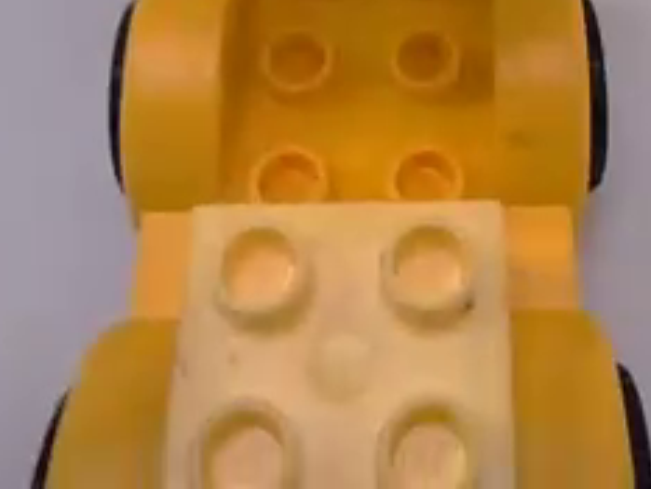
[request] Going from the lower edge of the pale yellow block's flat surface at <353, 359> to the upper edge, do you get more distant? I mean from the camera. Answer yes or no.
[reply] Yes.
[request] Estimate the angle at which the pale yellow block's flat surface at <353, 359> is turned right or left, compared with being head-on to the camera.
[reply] 2 degrees left.
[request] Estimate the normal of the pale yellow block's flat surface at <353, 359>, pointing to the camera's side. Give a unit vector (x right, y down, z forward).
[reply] [-0.05, -0.35, -0.94]
